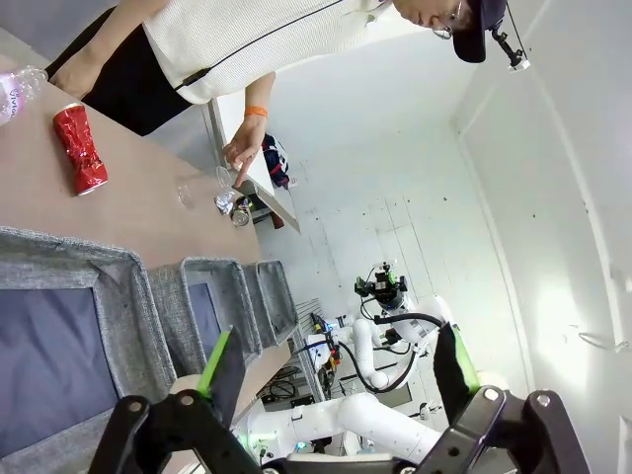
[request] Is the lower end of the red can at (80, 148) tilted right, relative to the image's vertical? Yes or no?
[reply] yes
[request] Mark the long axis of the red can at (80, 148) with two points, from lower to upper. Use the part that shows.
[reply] (96, 188) and (65, 106)
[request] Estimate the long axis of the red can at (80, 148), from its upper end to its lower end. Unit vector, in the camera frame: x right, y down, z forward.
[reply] [0.39, 0.89, 0.24]
